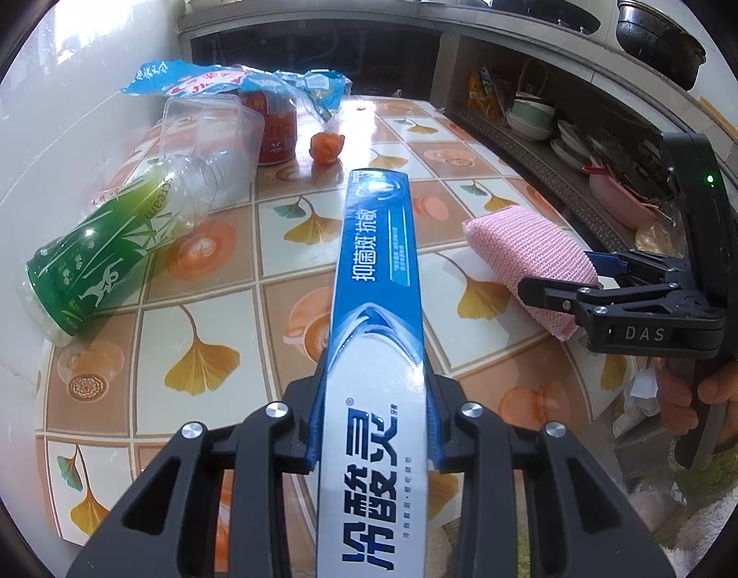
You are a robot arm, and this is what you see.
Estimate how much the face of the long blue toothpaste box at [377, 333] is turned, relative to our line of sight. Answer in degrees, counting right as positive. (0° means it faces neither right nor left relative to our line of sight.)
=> 5
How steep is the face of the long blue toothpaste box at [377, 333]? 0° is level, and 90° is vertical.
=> 4 degrees
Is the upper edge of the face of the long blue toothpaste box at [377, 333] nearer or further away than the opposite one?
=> further away
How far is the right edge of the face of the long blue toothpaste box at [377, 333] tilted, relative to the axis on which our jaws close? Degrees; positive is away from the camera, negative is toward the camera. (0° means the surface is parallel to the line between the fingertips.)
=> 2
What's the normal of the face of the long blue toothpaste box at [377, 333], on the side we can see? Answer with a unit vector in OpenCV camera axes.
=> (0.05, -0.54, -0.84)
